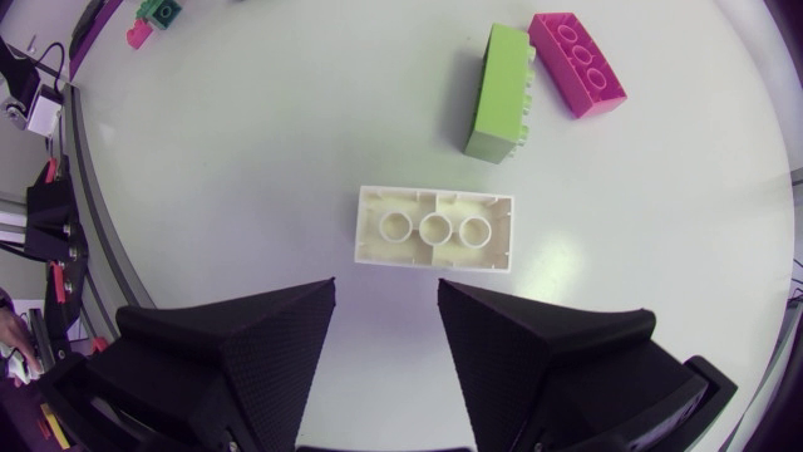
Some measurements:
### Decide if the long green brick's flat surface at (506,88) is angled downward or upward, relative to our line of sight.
up

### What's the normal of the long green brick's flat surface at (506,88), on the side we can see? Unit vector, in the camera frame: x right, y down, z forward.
[-0.08, -0.08, -0.99]

